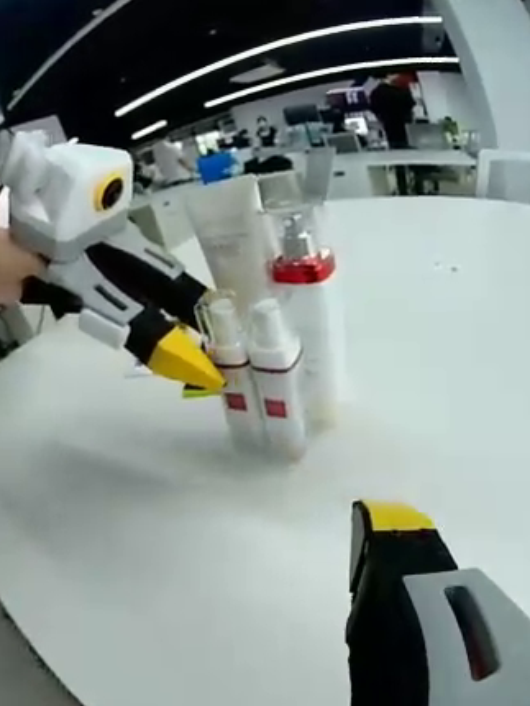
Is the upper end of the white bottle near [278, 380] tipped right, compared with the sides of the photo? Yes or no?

No.

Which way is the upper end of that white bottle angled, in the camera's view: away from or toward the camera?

Toward.

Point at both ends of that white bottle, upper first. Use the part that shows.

[262, 300] and [290, 461]

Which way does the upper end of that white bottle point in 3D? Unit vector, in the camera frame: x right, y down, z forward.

(-0.18, -0.88, -0.44)

